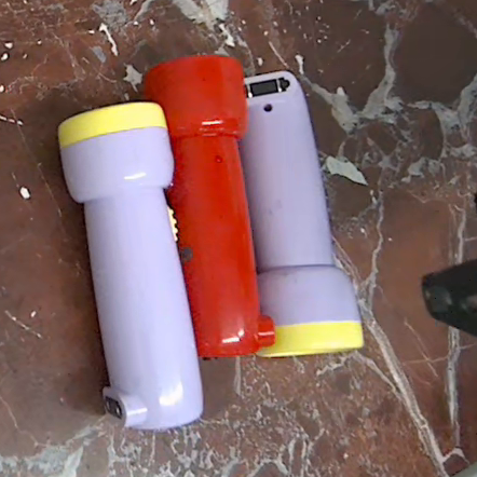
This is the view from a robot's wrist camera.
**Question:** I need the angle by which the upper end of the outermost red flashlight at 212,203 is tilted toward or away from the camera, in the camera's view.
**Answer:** Away by 5°.

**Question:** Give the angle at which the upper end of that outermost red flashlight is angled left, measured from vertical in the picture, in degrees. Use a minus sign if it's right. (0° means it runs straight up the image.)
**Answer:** 5

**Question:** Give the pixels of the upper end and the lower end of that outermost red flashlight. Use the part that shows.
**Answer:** 199,55 and 226,356

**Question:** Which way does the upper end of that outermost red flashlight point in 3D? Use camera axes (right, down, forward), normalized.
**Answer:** x=-0.08, y=-1.00, z=0.03

